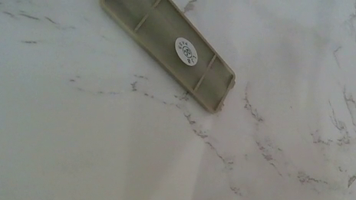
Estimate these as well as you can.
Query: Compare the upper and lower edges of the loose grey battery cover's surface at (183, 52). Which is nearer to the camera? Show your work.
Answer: Normal (right, down, forward): (0.55, -0.27, -0.79)
Result: Lower.
